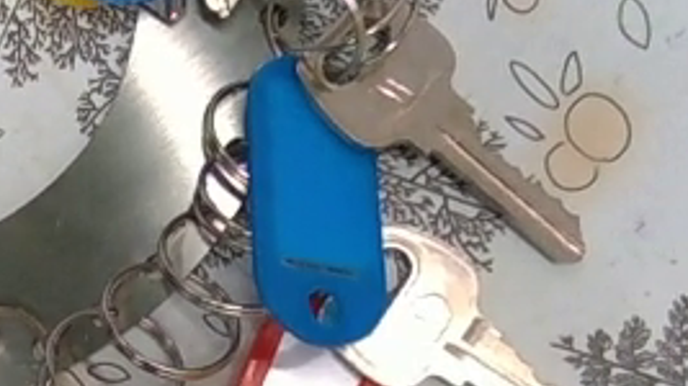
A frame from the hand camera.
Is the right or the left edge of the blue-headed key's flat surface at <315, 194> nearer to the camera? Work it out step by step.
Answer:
Normal (right, down, forward): x=0.24, y=-0.39, z=-0.89
Result: The left edge
